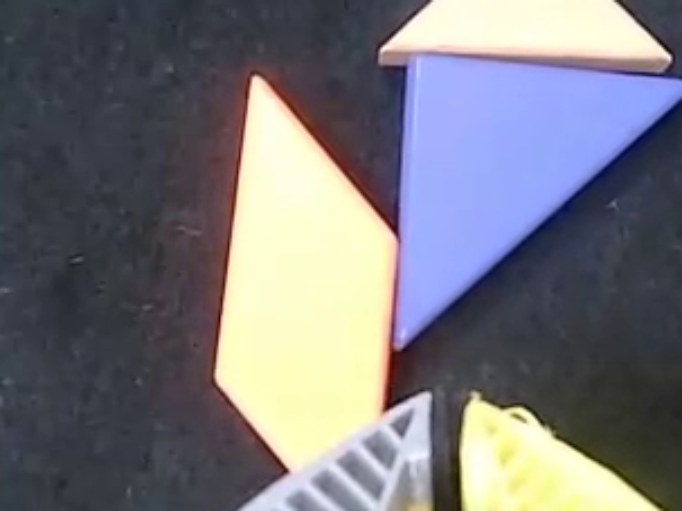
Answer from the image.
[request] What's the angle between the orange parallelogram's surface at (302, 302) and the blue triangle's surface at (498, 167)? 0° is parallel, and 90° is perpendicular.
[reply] 13 degrees
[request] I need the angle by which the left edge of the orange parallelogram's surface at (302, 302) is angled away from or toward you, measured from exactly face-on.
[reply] 14 degrees away
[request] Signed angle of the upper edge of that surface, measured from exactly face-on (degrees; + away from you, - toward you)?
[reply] 1
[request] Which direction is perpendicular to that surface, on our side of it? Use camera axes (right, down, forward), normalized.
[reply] x=-0.21, y=-0.07, z=-0.97
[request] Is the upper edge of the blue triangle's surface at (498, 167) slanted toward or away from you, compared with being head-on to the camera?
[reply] away
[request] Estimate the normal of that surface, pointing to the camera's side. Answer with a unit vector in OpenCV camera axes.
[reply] x=0.00, y=-0.16, z=-0.99
